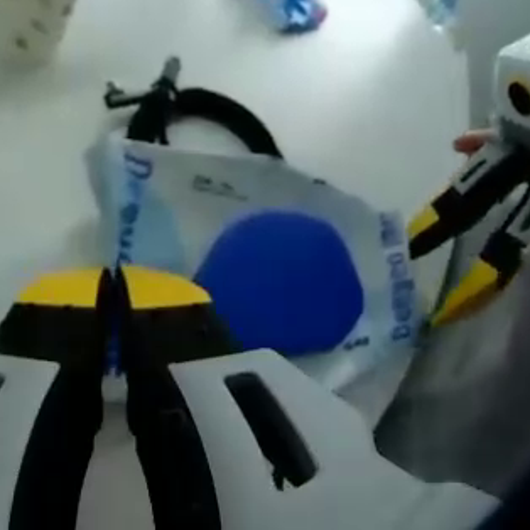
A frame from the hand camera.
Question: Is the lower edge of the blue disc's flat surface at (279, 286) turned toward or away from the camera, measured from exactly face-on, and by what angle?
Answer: toward the camera by 7°

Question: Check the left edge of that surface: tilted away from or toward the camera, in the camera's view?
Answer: toward the camera

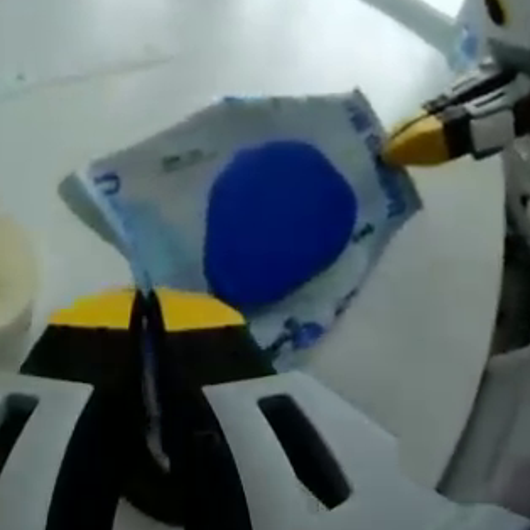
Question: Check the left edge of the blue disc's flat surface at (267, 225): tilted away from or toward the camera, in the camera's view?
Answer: toward the camera

